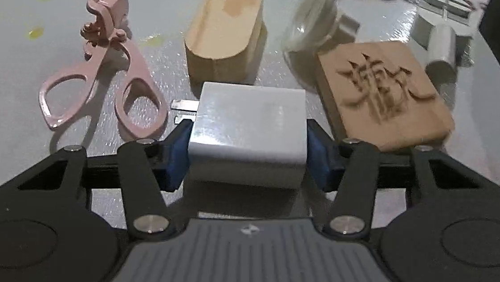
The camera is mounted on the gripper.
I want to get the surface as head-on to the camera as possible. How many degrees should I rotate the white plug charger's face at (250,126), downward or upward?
turn it 37 degrees downward
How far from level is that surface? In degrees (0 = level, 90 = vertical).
1 degree
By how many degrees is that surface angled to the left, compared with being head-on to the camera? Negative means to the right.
-2
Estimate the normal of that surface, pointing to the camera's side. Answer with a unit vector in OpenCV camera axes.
x=0.02, y=-0.56, z=-0.83
